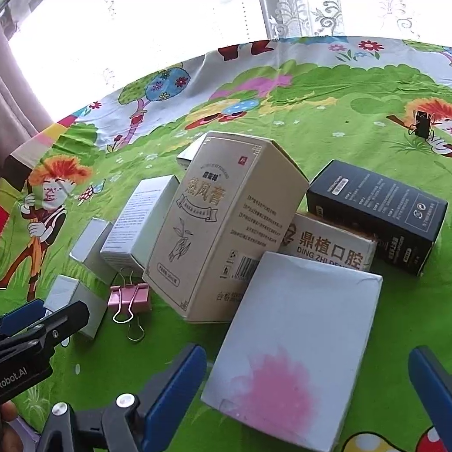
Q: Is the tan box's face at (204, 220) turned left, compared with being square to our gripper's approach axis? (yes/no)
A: yes
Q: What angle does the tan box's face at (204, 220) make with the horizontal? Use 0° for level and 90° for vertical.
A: 26°
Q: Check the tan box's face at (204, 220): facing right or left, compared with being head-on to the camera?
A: left
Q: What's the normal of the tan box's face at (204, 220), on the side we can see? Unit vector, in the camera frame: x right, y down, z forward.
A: x=-0.61, y=-0.25, z=-0.75
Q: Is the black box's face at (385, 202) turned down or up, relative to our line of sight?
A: up
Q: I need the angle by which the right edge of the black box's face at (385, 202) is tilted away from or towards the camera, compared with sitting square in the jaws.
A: towards by 6°
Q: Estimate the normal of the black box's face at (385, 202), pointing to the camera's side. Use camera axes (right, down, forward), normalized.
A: x=-0.33, y=-0.63, z=-0.70
